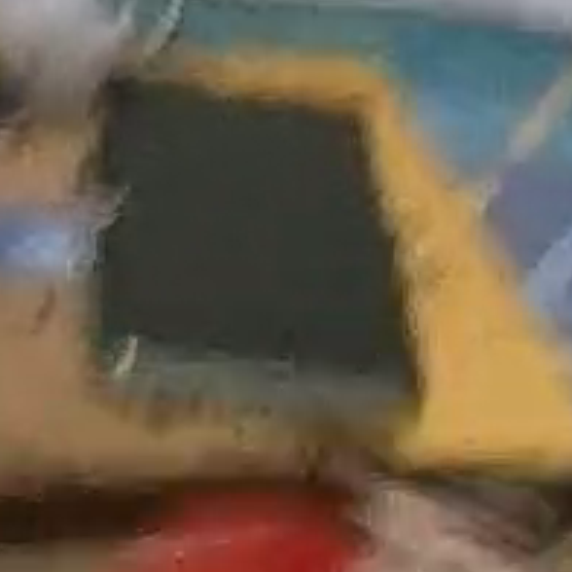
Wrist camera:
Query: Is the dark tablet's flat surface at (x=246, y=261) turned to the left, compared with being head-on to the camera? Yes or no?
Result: No.
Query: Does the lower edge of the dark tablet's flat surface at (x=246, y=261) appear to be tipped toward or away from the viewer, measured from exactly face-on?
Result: Toward.
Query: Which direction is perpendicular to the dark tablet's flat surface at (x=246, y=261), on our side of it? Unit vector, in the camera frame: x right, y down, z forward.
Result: (0.24, -0.87, -0.43)
